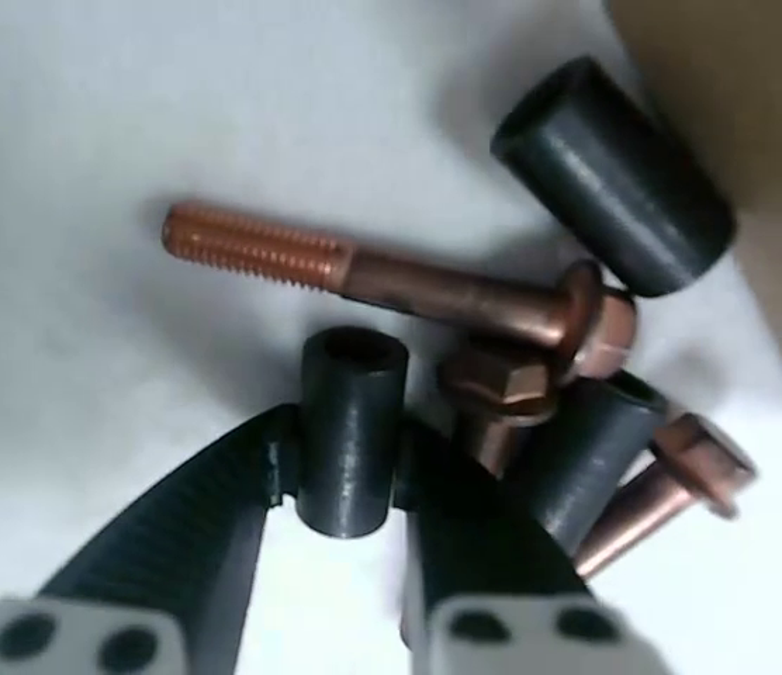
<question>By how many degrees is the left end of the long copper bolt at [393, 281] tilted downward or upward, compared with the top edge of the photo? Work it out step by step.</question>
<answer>Ends: left [164, 225]; right [632, 340]
Result: 14 degrees up</answer>
